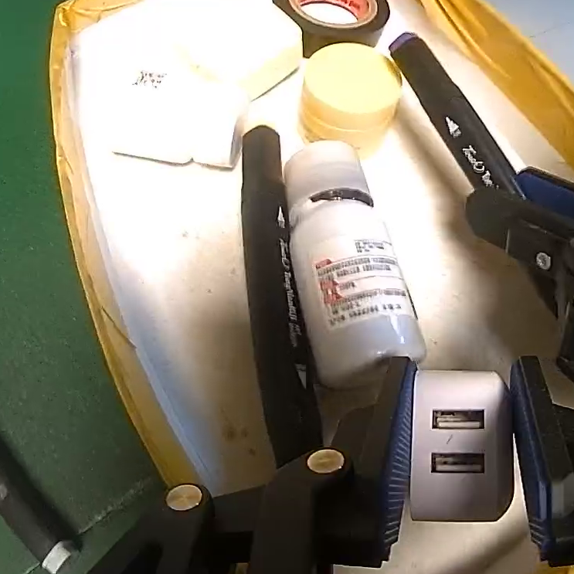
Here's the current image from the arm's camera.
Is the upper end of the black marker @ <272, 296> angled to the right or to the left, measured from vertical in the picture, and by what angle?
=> 7 degrees left
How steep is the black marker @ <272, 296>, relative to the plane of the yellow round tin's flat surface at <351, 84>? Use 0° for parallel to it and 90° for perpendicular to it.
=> 3 degrees
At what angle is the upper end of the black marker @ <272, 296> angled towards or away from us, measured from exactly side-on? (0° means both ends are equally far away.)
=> 24 degrees away
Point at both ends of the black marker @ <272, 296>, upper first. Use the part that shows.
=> <259, 126> and <302, 463>
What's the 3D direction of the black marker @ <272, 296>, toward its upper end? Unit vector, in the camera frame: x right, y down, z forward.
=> (-0.12, -0.92, 0.37)
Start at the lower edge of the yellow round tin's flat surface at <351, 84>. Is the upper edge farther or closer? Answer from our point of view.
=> farther
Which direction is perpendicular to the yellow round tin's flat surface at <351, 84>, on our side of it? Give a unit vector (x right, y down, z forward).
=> (0.05, -0.34, -0.94)
